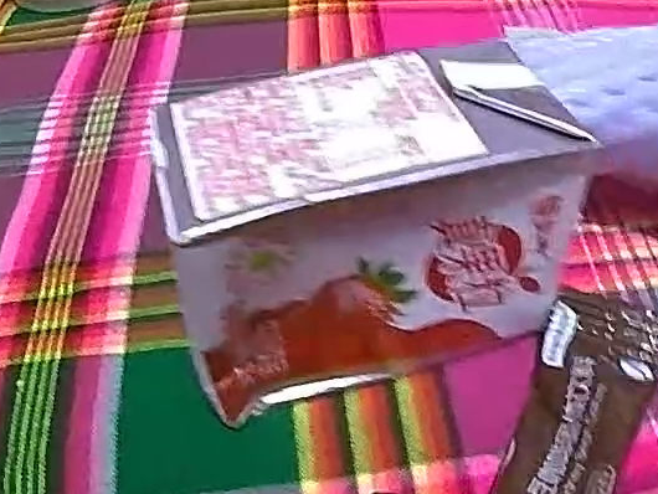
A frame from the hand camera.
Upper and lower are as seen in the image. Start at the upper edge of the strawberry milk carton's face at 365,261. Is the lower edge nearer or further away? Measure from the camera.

Further away

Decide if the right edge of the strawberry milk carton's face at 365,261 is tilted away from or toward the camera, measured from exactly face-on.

Away

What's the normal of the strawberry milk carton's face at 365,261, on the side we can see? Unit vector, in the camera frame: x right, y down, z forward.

x=0.28, y=0.68, z=-0.67

